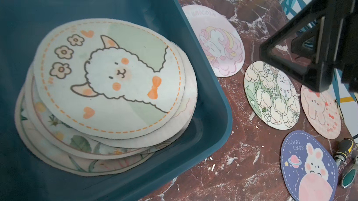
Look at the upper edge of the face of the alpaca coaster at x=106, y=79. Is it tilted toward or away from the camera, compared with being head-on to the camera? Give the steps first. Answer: Normal (right, down, forward): [0.19, -0.43, -0.88]
Result: Away from the camera.
